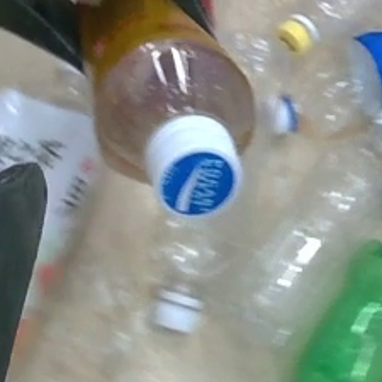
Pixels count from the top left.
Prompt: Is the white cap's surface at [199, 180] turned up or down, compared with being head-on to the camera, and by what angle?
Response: 34° down

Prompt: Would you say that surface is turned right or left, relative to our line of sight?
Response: right

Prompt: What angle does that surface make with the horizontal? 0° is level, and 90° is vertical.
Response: 49°

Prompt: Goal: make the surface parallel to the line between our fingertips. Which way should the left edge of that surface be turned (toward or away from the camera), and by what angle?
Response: turn it 14° away from the camera

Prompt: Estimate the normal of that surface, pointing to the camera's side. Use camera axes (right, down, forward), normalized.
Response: x=0.18, y=0.56, z=-0.81

